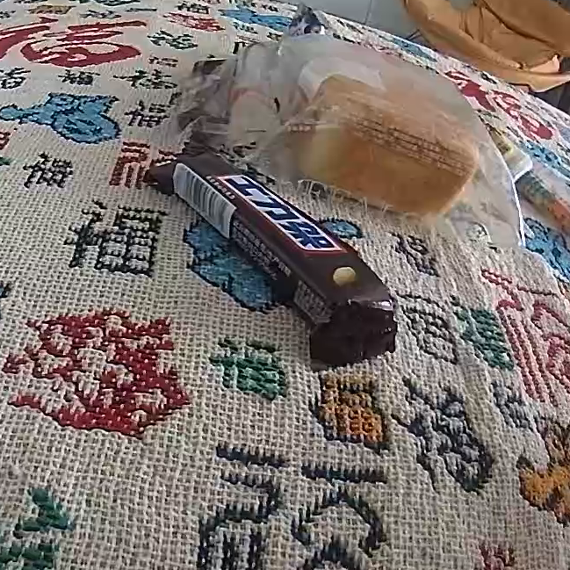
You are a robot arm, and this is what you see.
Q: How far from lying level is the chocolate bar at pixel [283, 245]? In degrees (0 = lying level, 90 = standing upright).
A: 0°
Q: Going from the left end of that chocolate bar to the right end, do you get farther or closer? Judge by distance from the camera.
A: Closer
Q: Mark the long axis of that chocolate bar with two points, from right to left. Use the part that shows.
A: [389, 353] and [168, 147]
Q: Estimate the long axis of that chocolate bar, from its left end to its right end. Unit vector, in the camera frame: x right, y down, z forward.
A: (0.63, 0.63, -0.45)
